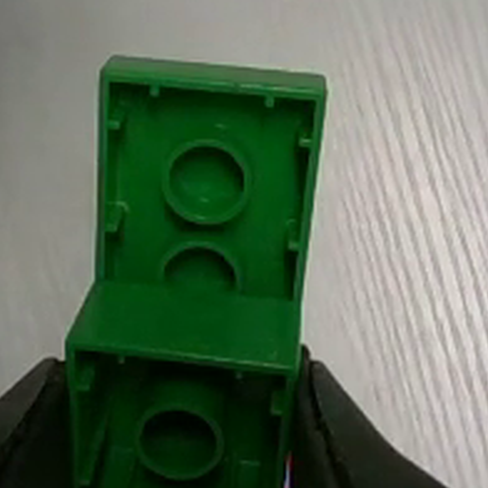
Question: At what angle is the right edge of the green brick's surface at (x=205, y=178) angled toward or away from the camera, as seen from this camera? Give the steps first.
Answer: Normal (right, down, forward): [-0.08, 0.34, -0.94]
Result: toward the camera by 7°

